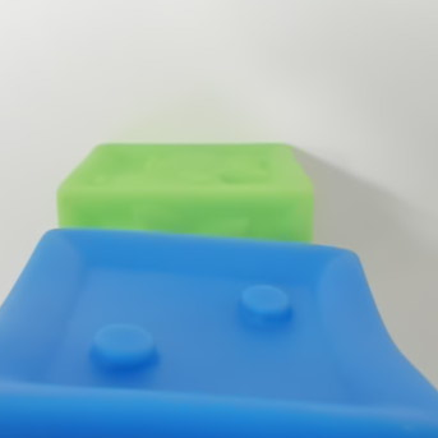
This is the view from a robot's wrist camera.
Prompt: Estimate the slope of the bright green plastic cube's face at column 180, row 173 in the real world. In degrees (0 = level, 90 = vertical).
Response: 88 degrees.

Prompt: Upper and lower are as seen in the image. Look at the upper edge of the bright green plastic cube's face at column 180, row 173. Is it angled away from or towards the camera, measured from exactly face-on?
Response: Away from the camera.

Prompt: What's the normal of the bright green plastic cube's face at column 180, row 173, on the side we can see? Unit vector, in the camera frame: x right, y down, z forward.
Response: [0.02, -0.95, -0.31]

